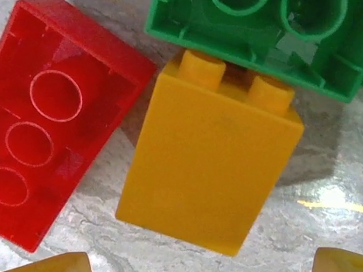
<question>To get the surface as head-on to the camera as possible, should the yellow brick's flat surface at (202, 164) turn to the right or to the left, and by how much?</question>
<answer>Turn it 2° to the right</answer>
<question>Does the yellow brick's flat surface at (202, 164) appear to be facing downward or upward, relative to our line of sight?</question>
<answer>Downward</answer>
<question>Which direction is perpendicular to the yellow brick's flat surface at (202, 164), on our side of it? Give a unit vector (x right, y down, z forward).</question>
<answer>x=-0.08, y=0.42, z=-0.90</answer>
